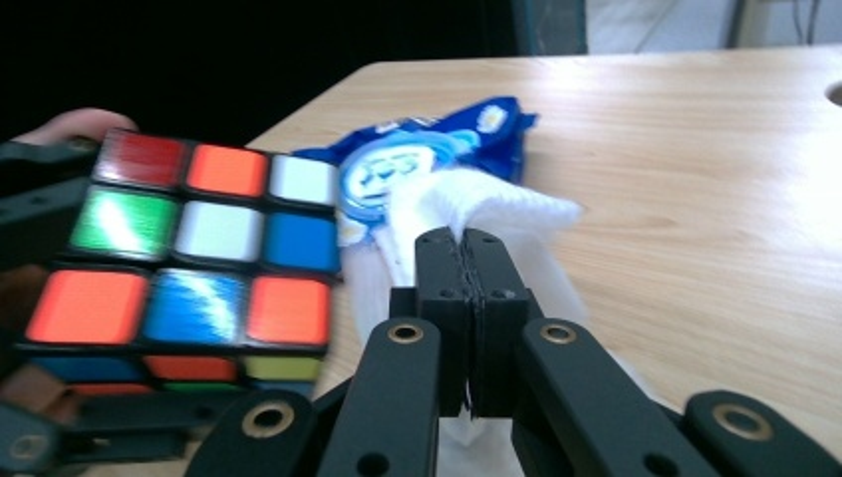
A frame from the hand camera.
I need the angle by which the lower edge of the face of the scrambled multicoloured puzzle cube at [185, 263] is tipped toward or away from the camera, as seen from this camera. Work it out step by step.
Normal (right, down, forward): [0.35, -0.50, -0.79]
Result: 27 deg toward the camera.
